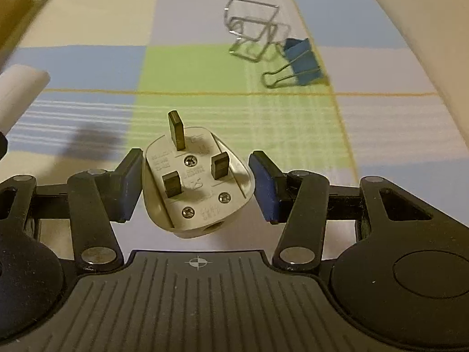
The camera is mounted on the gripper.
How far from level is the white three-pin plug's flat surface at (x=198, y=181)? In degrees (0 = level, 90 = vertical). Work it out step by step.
Normal (right, down, forward): (0.05, -0.44, -0.90)
Up: (0.02, -0.51, -0.86)
Result: 5°
